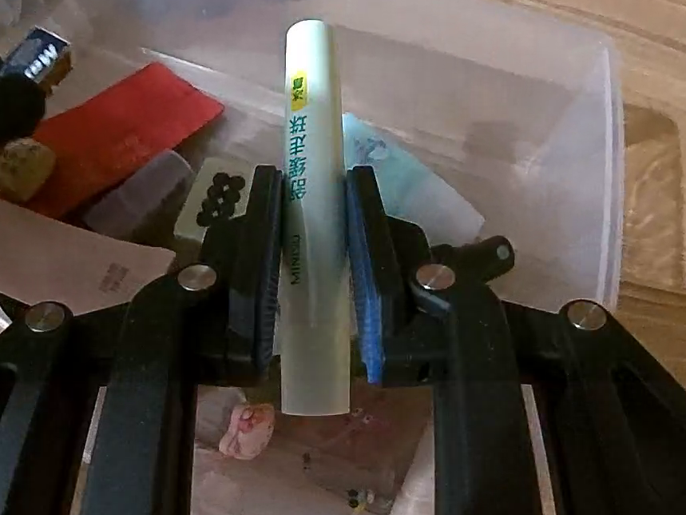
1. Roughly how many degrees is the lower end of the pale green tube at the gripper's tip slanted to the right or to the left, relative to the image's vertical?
0°.
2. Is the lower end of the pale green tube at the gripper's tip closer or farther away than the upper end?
Closer.
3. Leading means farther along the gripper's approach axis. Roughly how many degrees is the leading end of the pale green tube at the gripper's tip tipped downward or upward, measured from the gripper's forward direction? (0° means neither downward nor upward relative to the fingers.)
42° upward.
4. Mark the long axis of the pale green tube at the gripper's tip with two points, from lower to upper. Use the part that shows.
(316, 416) and (315, 19)
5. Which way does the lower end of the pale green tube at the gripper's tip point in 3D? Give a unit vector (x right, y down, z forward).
x=0.02, y=0.98, z=-0.18
